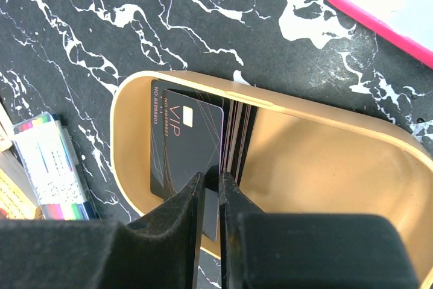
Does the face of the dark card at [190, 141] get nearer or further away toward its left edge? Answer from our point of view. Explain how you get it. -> Normal (right, down, forward): (-0.58, 0.27, -0.77)
Result: Further away.
